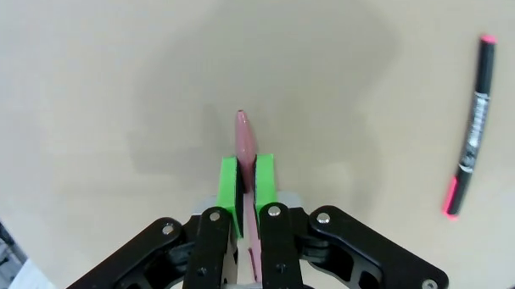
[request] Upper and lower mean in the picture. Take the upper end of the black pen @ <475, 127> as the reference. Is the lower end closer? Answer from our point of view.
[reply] no
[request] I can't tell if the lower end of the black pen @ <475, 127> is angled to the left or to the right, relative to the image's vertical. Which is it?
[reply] to the left
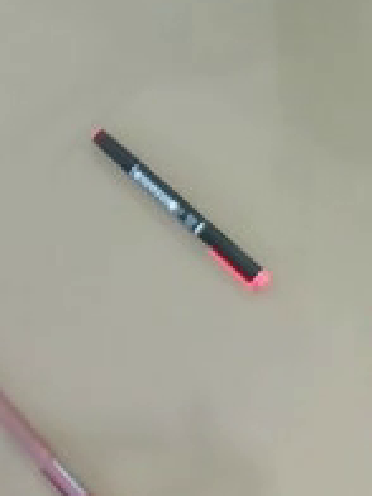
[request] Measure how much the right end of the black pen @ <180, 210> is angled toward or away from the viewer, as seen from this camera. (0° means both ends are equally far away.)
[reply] 10 degrees toward the viewer
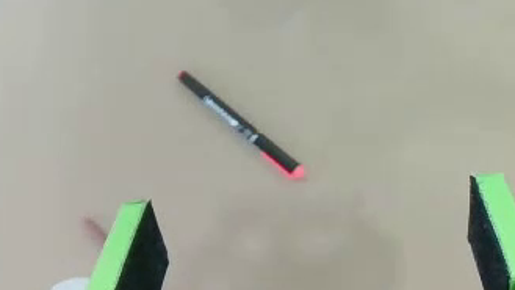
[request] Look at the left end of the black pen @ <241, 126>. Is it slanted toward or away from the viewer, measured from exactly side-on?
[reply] away from the viewer
